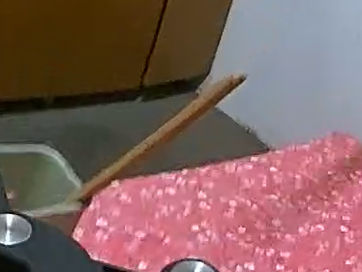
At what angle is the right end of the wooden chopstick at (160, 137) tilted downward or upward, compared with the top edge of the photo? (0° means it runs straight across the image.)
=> Upward by 37 degrees.
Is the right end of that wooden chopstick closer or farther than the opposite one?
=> Closer.
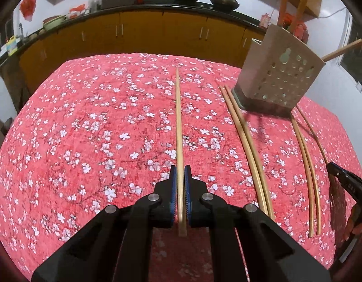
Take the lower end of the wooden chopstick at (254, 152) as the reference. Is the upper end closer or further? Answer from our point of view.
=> Further.
